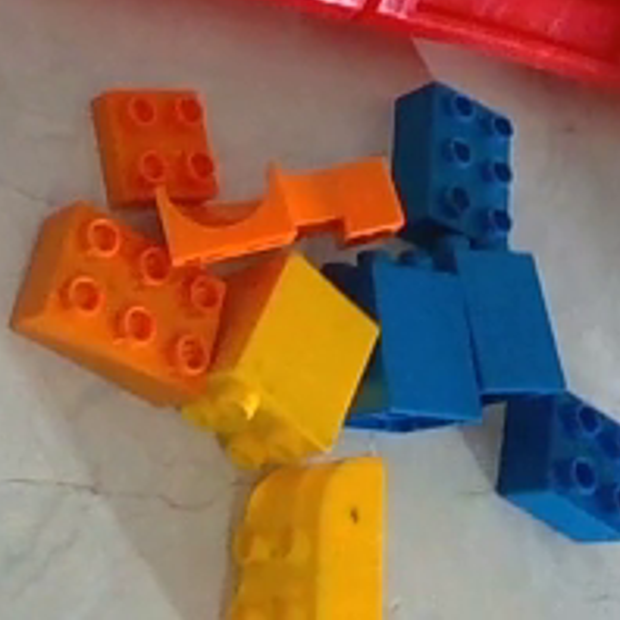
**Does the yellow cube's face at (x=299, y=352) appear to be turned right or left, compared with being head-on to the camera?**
right

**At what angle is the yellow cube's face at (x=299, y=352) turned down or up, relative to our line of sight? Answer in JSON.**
{"direction": "up", "degrees": 12}

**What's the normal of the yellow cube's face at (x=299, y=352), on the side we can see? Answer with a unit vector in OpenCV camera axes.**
[0.61, -0.19, -0.77]

